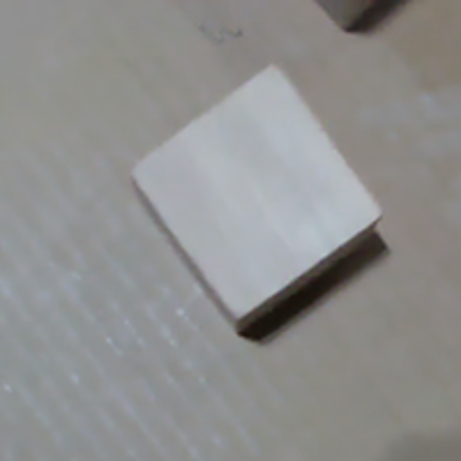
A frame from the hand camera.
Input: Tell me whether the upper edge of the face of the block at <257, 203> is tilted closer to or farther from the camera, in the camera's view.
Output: farther
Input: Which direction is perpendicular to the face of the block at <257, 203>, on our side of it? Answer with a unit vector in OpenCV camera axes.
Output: [-0.01, -0.17, -0.99]
